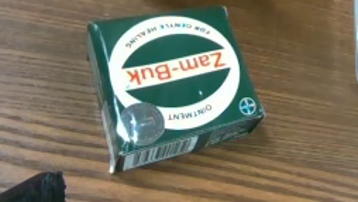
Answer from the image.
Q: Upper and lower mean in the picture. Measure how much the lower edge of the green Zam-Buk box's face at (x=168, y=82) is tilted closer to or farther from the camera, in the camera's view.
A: closer by 26 deg
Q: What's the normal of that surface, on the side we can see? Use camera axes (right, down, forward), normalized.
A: x=0.13, y=-0.40, z=-0.91
